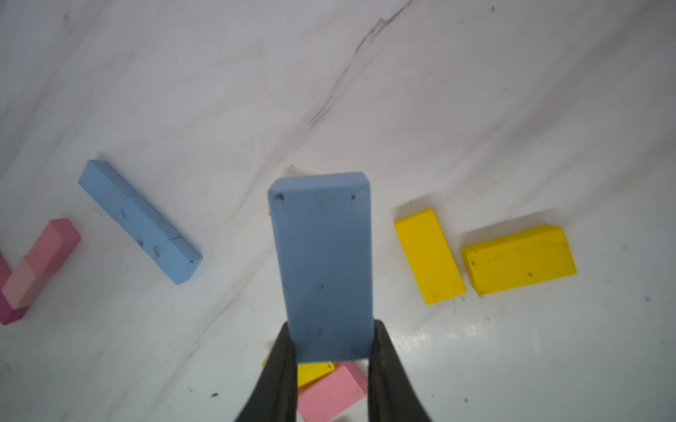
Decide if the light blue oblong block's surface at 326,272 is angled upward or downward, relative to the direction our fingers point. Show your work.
Normal (right, down, forward): (0.01, 0.29, -0.96)
Fingers: (-0.02, -0.47, 0.88)
Result: up
